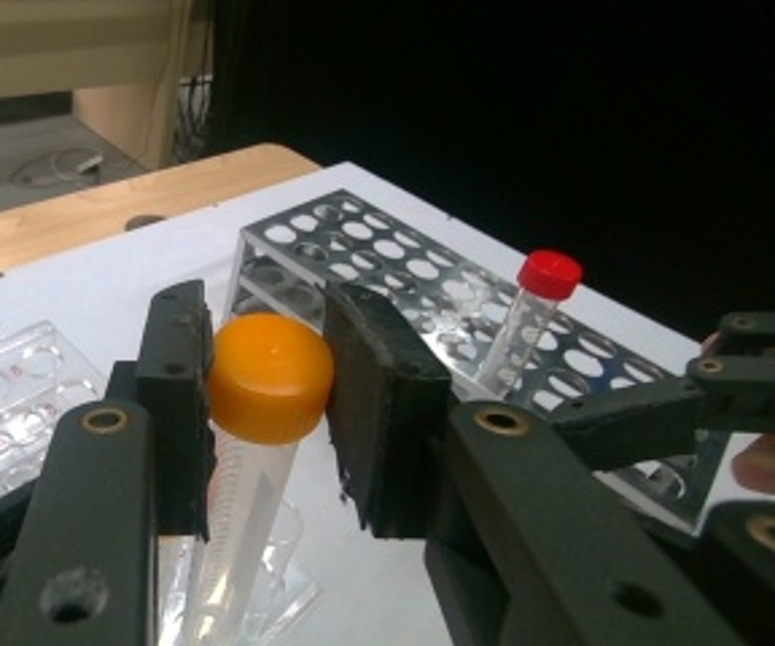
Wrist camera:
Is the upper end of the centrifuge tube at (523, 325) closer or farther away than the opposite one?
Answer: closer
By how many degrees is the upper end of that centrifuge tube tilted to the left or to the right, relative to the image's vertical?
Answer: 28° right
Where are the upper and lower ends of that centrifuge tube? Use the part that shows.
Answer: (560, 253) and (486, 394)
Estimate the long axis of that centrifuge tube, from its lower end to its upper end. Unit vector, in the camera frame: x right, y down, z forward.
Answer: x=0.22, y=-0.74, z=-0.63
